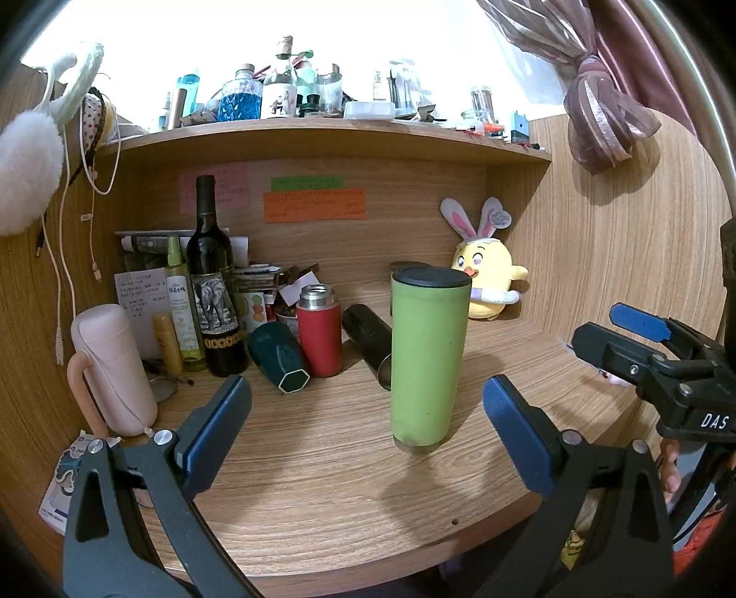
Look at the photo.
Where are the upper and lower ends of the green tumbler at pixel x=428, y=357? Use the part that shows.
x=431, y=265 and x=420, y=448

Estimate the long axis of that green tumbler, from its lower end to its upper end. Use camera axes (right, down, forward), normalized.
[-0.05, -0.95, -0.32]

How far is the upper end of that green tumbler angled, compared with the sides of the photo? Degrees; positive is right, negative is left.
3

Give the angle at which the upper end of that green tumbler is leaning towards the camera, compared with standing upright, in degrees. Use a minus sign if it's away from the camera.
1

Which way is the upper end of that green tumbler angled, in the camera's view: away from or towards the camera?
towards the camera

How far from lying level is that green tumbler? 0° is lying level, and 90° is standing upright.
88°

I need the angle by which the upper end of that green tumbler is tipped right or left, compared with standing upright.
left by 2°

